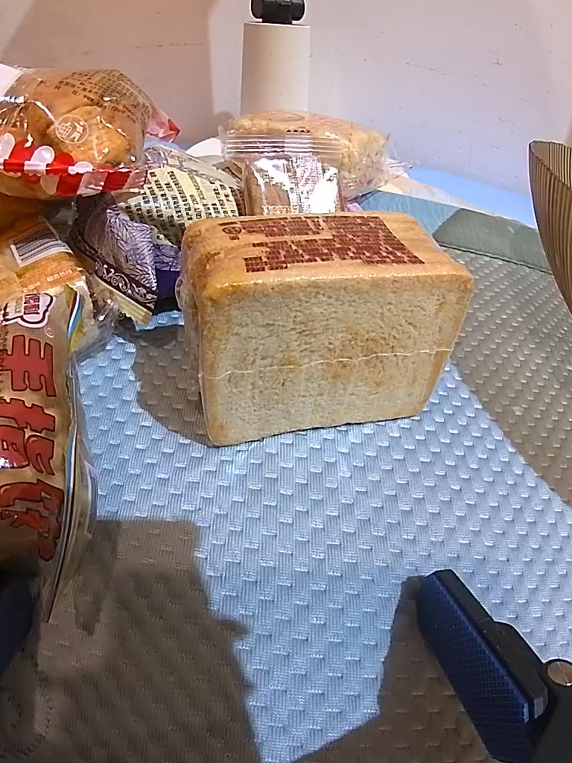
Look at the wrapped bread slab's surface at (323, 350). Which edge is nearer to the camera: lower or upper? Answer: The upper edge
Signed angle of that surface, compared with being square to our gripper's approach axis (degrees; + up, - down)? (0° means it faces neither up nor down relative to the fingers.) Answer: -35
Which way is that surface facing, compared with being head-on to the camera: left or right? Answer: Right
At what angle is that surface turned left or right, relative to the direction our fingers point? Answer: 12 degrees right
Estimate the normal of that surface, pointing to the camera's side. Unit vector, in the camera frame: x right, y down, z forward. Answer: x=0.26, y=0.67, z=-0.70
